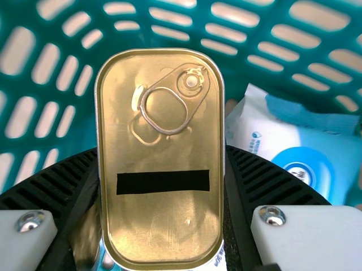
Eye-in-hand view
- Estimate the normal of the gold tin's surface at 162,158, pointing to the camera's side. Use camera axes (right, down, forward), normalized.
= x=0.04, y=0.01, z=-1.00
